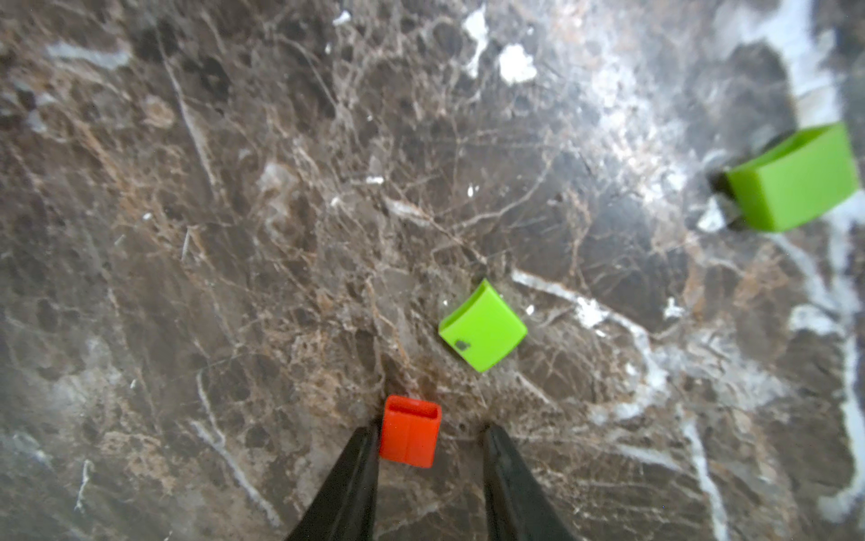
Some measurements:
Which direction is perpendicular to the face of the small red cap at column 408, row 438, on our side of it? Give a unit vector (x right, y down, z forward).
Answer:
[-0.02, 0.17, -0.99]
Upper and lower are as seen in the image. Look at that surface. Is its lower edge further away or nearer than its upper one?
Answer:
further away
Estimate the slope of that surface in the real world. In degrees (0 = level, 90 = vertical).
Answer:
4°
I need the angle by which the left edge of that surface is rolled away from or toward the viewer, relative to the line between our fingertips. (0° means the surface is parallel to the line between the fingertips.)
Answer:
away by 2°
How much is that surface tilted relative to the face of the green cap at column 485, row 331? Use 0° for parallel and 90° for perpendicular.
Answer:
5°
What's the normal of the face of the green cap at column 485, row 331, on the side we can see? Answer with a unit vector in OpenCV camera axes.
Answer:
[-0.06, 0.24, -0.97]
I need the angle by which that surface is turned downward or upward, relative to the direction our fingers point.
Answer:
up by 13°
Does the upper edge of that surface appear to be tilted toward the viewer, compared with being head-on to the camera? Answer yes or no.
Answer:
yes
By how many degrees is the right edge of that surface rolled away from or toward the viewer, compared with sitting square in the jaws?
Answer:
toward by 4°
